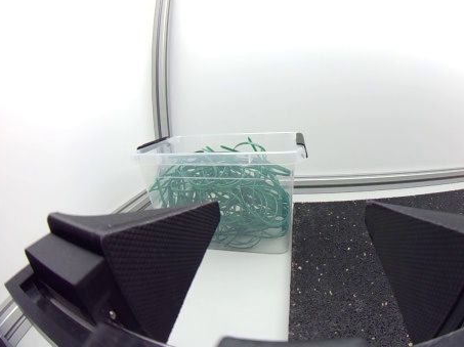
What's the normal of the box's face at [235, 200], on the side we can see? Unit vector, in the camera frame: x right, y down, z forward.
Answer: [-0.27, 0.40, -0.88]
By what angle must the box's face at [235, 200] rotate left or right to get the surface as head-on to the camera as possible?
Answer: turn it 17° right
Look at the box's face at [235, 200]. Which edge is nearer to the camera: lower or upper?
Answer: upper
